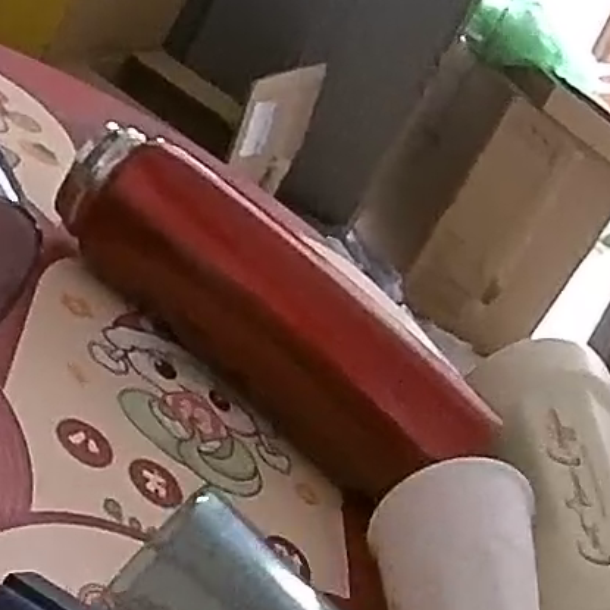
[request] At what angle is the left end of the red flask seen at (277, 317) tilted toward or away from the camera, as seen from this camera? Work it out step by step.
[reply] Ends: left (80, 154); right (461, 490)
Axis, right to left (right, down, forward): x=-0.78, y=-0.63, z=0.06
Result: away by 5°
